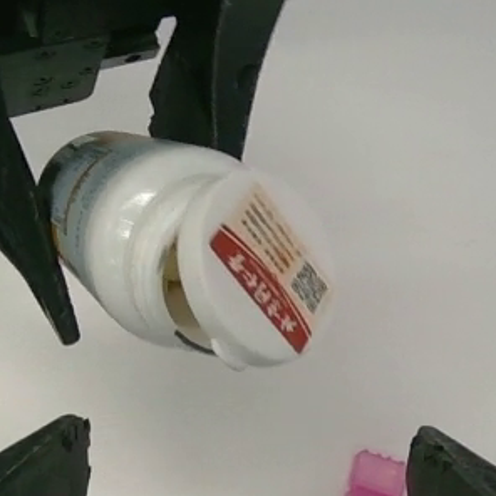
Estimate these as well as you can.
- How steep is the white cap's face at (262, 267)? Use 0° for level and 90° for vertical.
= 35 deg
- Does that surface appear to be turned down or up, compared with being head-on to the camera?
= Up
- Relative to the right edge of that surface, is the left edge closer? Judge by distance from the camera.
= Yes
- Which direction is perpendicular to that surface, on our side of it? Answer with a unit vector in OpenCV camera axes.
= [0.63, -0.18, -0.76]
